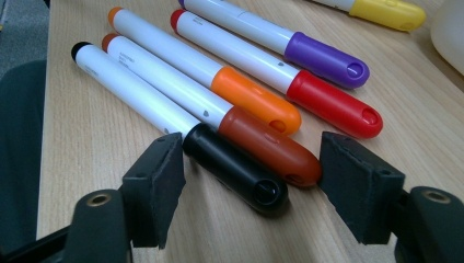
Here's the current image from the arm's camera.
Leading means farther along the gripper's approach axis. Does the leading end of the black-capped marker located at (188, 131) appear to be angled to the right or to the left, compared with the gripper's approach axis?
left
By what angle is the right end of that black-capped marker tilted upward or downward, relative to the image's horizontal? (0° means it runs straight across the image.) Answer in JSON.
{"direction": "down", "degrees": 37}
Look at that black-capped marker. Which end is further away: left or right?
left
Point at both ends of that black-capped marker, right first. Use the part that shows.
(286, 206) and (74, 45)
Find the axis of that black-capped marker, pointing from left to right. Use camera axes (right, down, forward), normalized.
[0.77, 0.54, -0.33]
